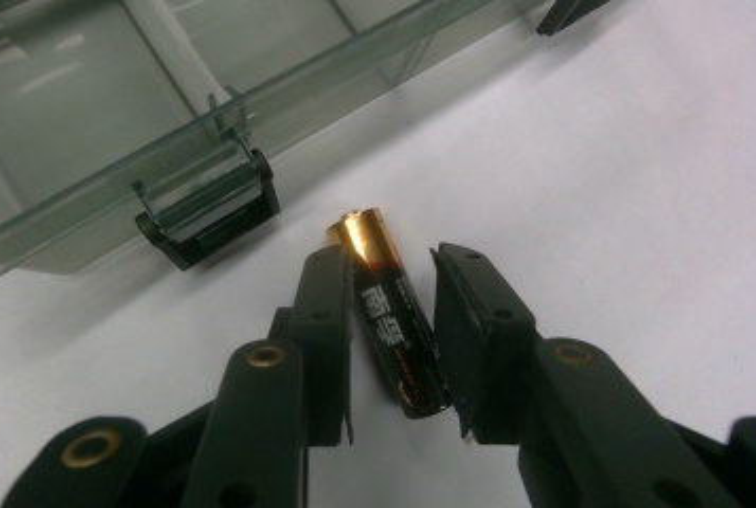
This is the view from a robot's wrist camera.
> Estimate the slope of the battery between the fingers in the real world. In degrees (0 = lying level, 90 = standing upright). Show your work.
Ends: lower (426, 416); upper (357, 210)
Axis, upper to lower (right, down, forward): (0.31, 0.95, 0.02)
Up: (0.24, -0.12, -0.96)
Result: 3°.
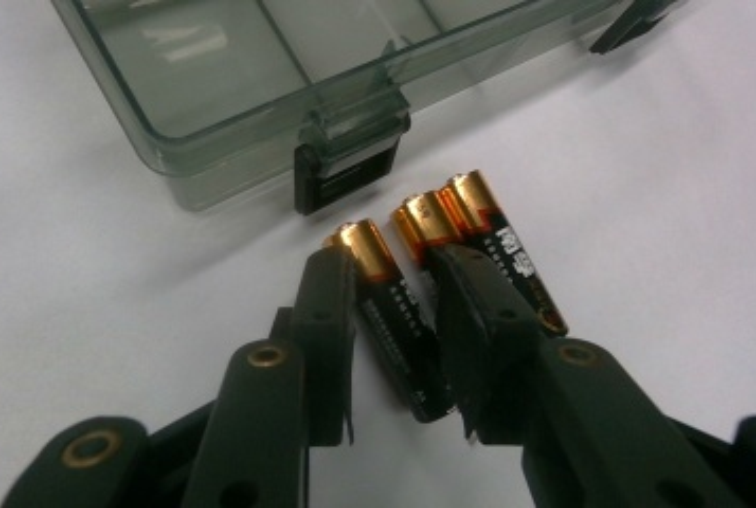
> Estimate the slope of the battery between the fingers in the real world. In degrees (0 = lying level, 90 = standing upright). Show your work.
Ends: upper (356, 219); lower (434, 420)
Axis, lower to upper (right, down, forward): (-0.36, -0.93, 0.08)
Up: (0.31, -0.21, -0.93)
Result: 0°.
